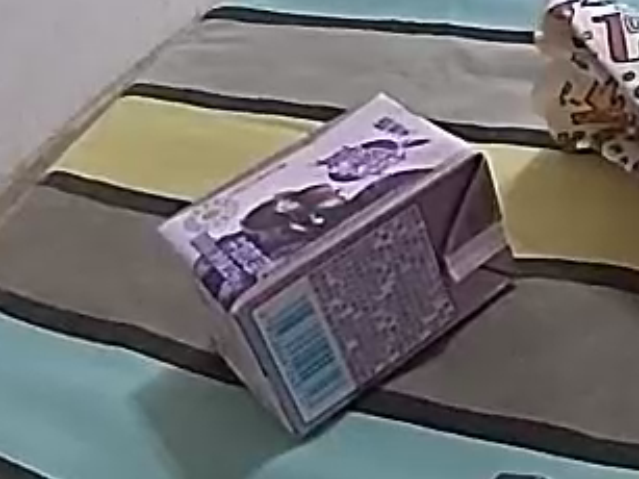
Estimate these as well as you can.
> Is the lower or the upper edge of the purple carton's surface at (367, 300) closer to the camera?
the upper edge
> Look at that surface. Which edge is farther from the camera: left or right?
the right edge
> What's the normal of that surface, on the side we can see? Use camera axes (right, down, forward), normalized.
x=0.43, y=0.32, z=-0.85
